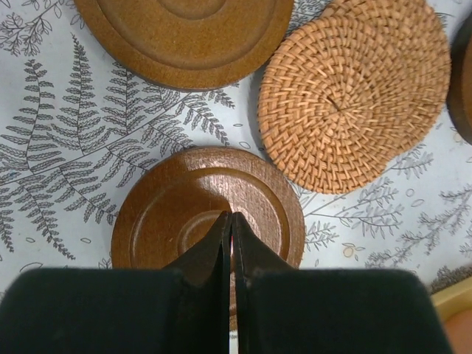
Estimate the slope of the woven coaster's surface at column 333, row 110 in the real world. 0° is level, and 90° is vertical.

1 degree

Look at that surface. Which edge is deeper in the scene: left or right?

right

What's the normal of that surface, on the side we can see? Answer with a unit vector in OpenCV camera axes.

[0.24, 0.14, -0.96]

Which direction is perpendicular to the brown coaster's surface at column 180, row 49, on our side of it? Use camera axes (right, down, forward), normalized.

[0.28, 0.10, -0.95]

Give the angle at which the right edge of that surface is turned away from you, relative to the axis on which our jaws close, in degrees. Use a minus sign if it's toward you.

17

